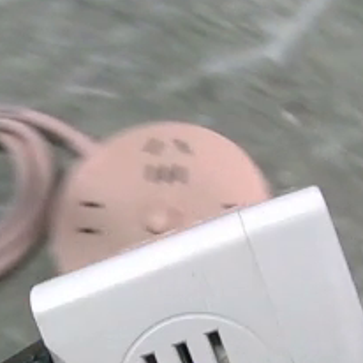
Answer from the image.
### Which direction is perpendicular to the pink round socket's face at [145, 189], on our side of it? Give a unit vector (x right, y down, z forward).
(-0.15, -0.44, -0.89)

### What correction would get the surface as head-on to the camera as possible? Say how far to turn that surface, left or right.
turn it right by 13 degrees

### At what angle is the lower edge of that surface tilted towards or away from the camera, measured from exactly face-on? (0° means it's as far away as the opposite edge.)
towards the camera by 26 degrees

